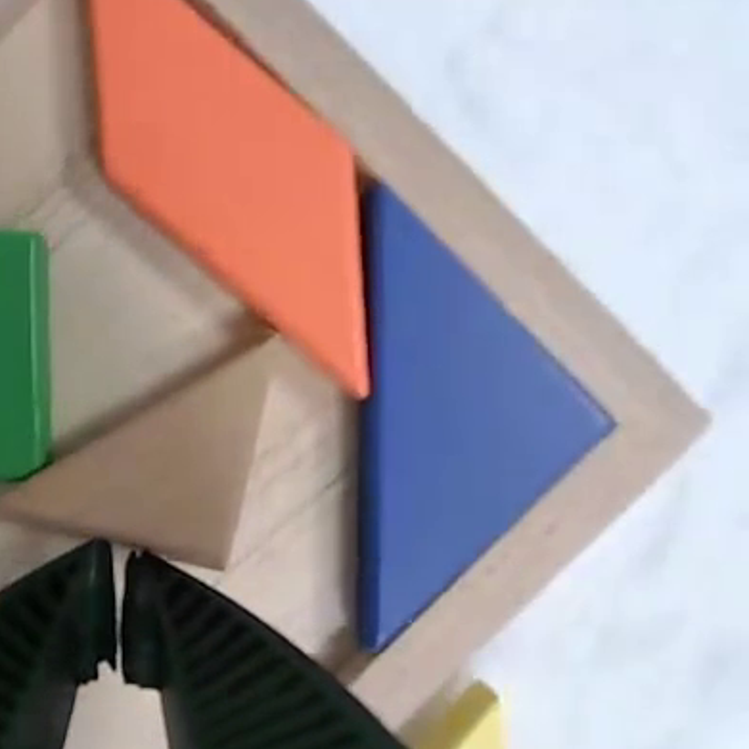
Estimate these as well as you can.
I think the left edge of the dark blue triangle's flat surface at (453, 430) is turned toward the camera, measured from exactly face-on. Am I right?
yes
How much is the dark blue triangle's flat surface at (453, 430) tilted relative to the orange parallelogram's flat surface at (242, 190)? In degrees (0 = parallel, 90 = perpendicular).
1 degree
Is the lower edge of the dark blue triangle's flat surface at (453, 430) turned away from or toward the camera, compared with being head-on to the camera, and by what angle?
away by 3 degrees
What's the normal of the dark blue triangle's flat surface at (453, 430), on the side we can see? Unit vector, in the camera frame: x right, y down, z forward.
(0.25, -0.01, -0.97)
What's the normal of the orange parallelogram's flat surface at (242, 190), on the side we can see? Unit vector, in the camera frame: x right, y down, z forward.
(0.24, 0.00, -0.97)
